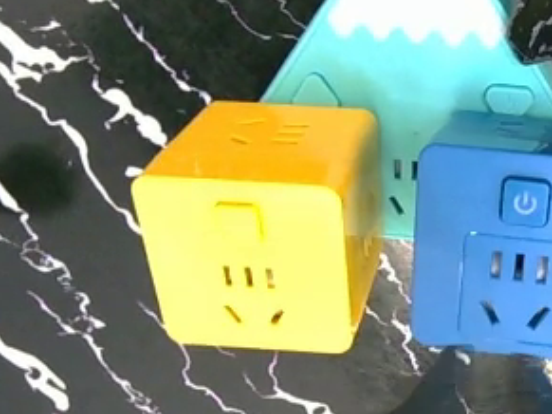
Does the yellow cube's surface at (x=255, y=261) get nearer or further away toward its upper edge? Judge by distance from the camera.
Nearer
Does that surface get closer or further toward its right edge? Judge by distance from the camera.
Closer
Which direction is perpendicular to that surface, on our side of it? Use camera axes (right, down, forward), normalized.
x=-0.25, y=0.42, z=-0.87
